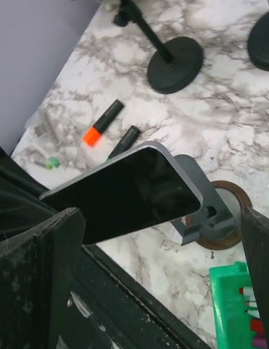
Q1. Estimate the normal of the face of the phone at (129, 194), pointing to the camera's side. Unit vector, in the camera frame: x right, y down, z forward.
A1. (-0.27, 0.62, -0.74)

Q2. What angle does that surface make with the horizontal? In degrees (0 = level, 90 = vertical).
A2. 60 deg.

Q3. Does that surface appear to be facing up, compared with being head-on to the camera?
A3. No.

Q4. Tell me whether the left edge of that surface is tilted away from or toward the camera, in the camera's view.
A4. Away.

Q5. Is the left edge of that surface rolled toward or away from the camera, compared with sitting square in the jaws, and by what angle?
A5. Away by 10 deg.

